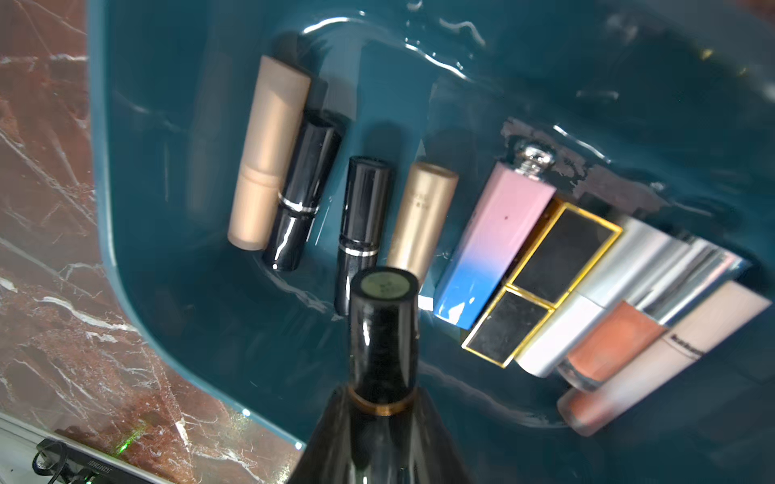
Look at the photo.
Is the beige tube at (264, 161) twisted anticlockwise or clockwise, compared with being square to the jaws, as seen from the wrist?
Clockwise.
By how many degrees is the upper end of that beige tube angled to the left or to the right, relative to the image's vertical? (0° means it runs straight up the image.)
Right by 12°.
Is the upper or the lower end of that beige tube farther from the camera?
Lower.
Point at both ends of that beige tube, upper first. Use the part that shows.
(284, 64) and (245, 249)
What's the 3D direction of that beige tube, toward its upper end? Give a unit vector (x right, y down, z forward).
(0.40, -0.81, -0.42)
